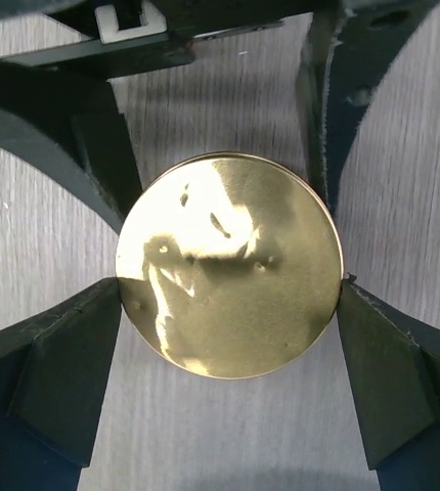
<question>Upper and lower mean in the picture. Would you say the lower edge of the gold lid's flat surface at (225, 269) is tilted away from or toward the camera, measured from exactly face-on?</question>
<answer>Away</answer>
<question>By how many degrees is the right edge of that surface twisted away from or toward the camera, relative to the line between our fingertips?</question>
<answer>2 degrees toward</answer>
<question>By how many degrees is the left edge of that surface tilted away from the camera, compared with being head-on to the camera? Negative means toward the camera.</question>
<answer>4</answer>
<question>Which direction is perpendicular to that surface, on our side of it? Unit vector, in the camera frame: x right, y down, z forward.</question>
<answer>[-0.08, 0.16, -0.98]</answer>
